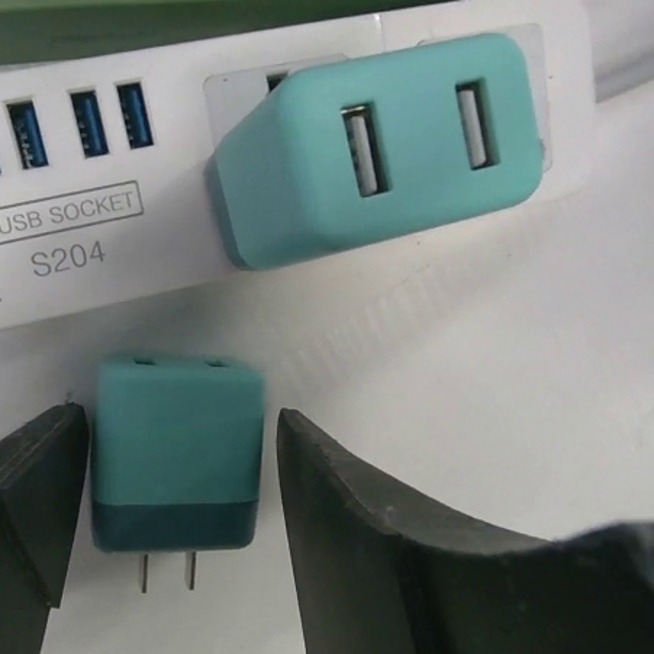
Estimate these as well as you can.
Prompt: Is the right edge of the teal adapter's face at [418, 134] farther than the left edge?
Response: Yes

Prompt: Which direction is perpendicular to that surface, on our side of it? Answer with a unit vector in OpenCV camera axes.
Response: (0.41, 0.05, -0.91)

